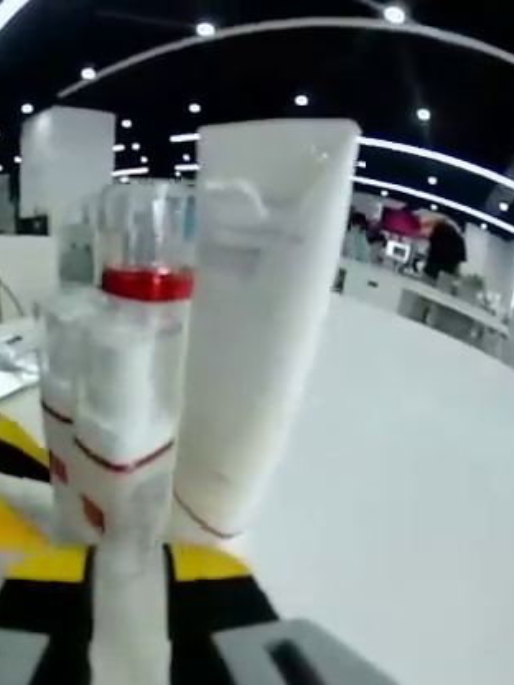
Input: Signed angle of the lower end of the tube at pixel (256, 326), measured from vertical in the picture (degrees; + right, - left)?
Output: -10
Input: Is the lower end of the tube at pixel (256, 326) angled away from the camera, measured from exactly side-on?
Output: Yes
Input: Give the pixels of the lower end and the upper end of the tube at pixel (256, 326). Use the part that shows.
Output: (200, 546) and (277, 104)
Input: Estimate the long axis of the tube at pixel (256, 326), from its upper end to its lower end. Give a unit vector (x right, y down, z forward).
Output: x=-0.19, y=0.93, z=0.30
